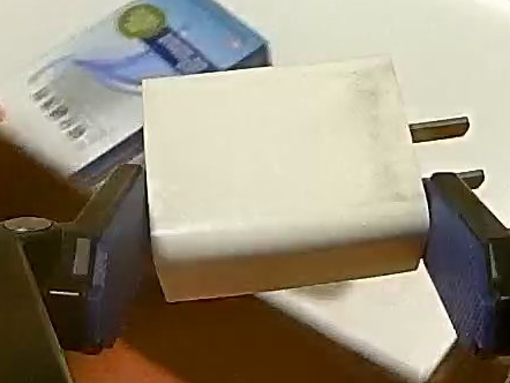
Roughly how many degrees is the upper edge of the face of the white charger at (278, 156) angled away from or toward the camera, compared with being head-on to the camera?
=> 35° away from the camera.
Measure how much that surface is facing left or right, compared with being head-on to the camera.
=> 1° left.
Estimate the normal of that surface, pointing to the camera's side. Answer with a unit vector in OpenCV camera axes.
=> (-0.04, -0.54, -0.84)
